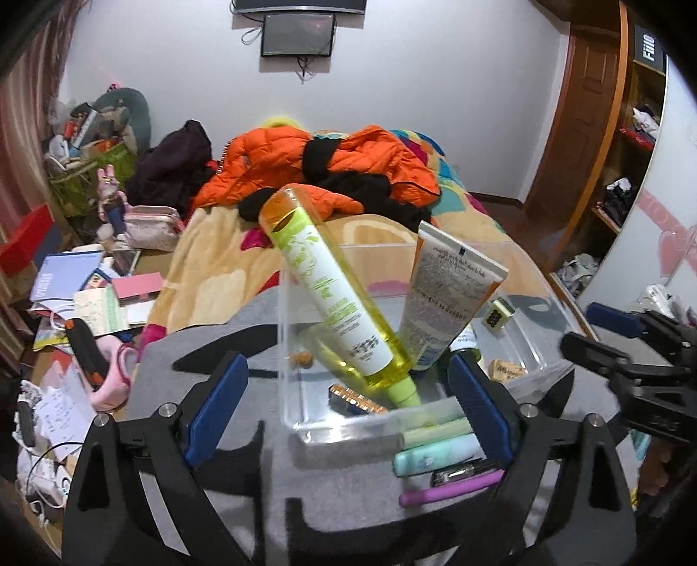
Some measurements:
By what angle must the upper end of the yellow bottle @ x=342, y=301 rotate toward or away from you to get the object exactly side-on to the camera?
Turn it toward me by 4 degrees
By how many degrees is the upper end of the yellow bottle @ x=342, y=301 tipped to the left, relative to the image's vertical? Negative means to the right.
33
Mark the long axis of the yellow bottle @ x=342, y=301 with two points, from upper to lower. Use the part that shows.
x=273, y=193 and x=413, y=408
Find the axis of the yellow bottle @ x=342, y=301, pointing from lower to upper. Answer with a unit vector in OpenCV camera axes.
(-0.55, -0.83, 0.11)
